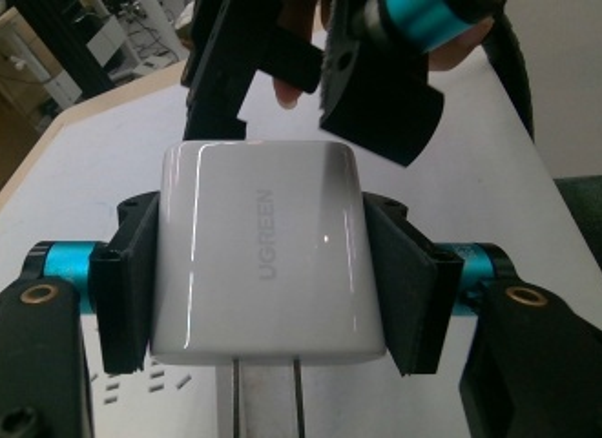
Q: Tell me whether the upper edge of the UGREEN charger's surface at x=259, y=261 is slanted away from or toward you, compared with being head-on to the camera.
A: Away.
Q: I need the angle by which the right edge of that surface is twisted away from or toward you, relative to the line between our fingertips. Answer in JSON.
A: {"direction": "toward", "degrees": 3}
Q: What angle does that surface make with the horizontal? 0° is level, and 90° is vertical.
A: 31 degrees.
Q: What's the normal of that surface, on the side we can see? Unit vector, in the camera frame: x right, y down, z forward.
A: x=0.13, y=-0.40, z=-0.91
